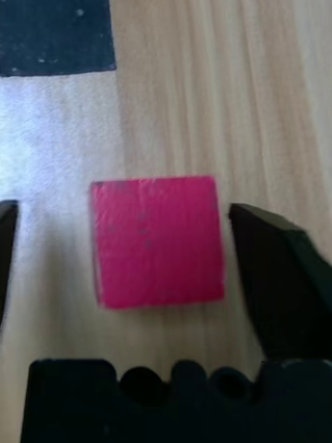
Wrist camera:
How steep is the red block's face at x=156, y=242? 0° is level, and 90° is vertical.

0 degrees

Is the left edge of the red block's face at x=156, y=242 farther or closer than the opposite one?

Closer

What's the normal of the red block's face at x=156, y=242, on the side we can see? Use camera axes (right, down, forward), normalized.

x=0.21, y=-0.05, z=-0.98

